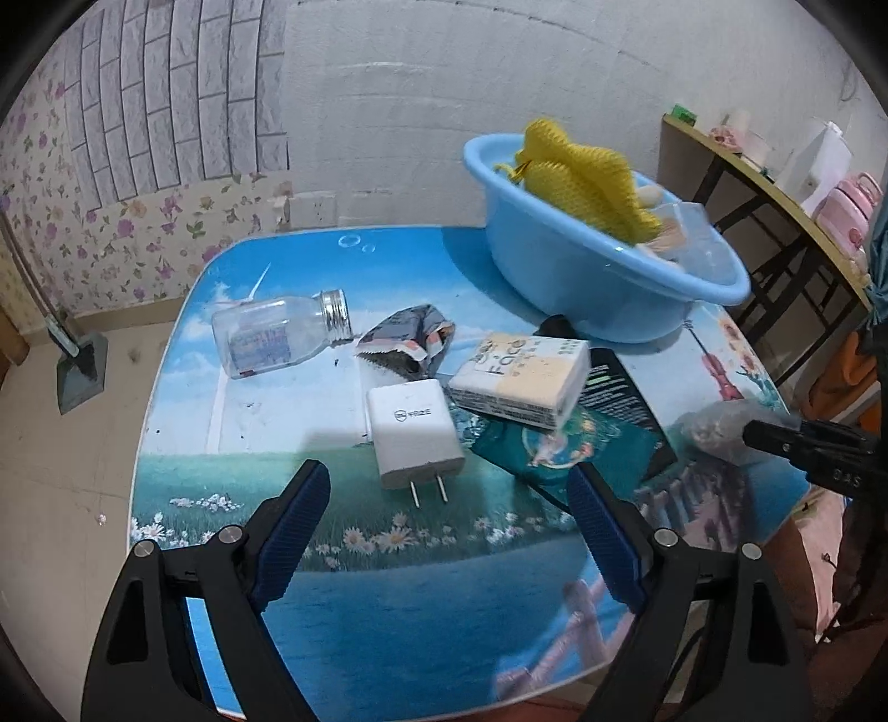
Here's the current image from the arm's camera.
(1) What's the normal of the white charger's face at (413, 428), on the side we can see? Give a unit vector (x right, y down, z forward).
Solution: [0.11, -0.61, -0.78]
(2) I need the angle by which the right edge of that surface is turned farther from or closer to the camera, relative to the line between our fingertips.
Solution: farther by 6°
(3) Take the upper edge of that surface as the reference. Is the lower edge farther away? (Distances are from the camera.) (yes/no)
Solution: no
